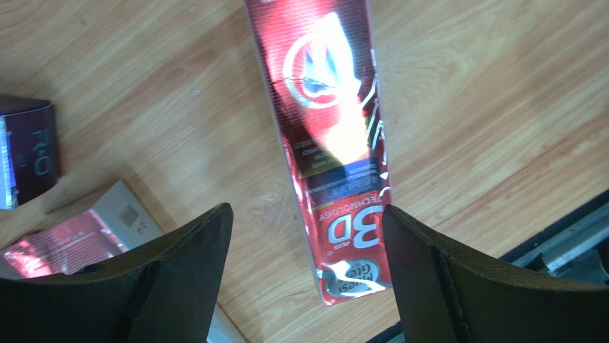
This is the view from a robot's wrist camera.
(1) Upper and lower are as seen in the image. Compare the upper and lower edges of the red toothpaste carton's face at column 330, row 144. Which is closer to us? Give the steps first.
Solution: Normal (right, down, forward): (0.15, 0.35, -0.93)
Result: Upper.
